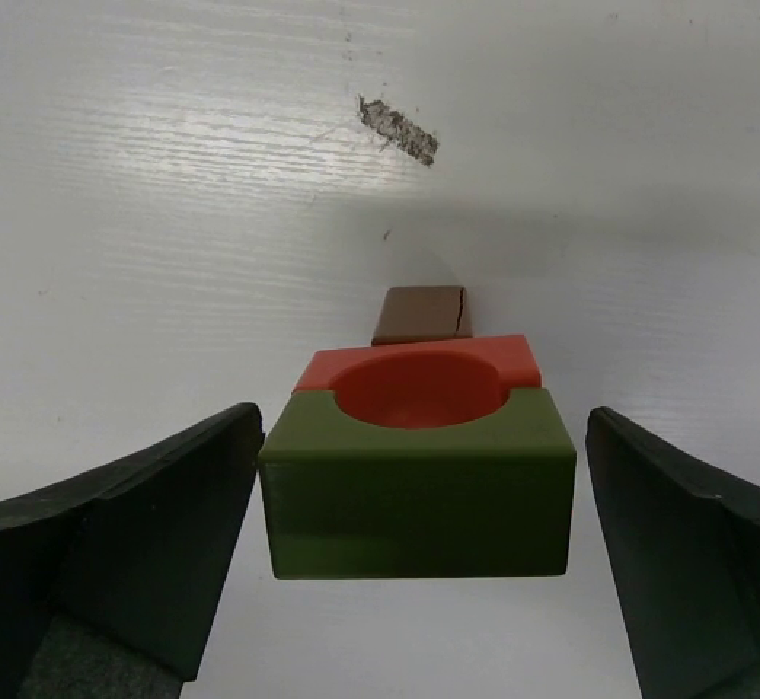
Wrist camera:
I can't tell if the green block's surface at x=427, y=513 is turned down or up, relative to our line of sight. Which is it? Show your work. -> Normal (right, down, forward): [-0.11, 0.31, -0.94]
Result: down
